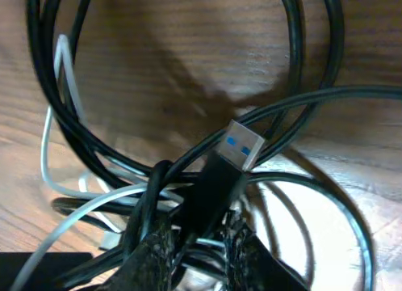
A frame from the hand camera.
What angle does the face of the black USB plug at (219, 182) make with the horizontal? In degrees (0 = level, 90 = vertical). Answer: 8 deg
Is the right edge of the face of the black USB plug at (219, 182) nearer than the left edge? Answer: yes
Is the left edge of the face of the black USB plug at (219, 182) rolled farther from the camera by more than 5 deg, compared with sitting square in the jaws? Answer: yes
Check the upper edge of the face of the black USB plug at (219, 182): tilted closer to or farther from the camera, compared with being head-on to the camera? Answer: closer
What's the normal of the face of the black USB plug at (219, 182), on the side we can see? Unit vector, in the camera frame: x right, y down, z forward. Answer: [-0.29, 0.23, -0.93]
